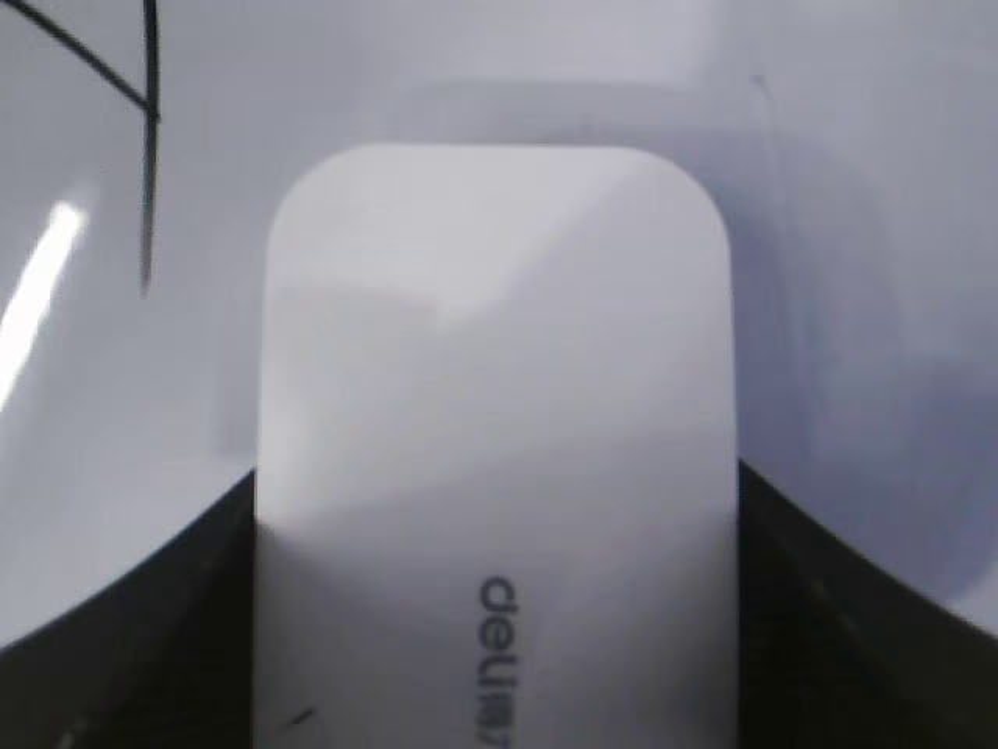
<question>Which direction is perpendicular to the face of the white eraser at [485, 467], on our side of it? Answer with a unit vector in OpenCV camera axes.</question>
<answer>[0.04, -0.02, -1.00]</answer>
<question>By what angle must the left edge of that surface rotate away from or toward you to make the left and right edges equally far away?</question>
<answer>Turn it away from me by 1 degree</answer>
